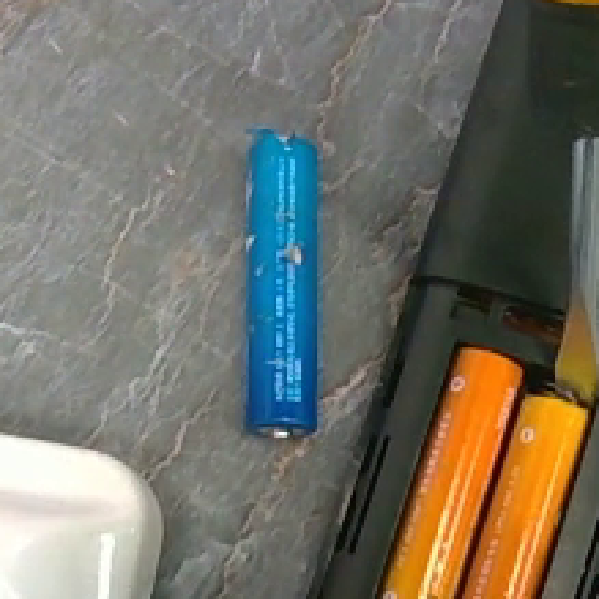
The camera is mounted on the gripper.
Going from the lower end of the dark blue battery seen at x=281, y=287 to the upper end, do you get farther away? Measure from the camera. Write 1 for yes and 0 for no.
1
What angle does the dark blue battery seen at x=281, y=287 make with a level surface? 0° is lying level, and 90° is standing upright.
0°
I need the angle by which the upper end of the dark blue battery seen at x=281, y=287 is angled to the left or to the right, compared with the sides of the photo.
0°
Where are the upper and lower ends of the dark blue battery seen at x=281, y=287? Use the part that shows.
x=281, y=131 and x=282, y=436
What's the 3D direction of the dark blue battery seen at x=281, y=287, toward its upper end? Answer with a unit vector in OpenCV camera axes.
(0.01, -0.95, 0.33)
